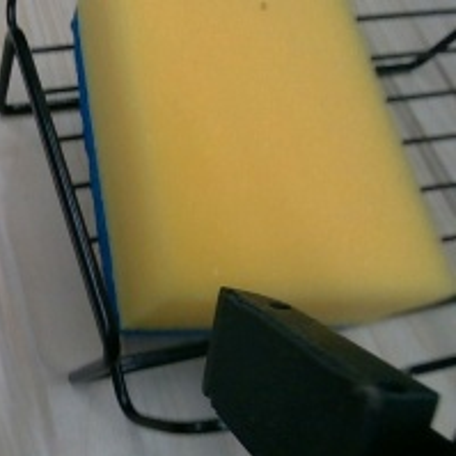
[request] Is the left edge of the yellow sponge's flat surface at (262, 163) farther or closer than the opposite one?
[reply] closer
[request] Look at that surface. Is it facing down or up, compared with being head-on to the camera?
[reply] up
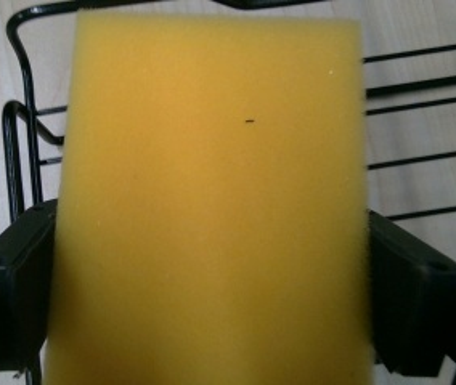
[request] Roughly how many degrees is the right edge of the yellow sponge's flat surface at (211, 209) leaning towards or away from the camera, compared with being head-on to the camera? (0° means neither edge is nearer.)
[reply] away by 8°
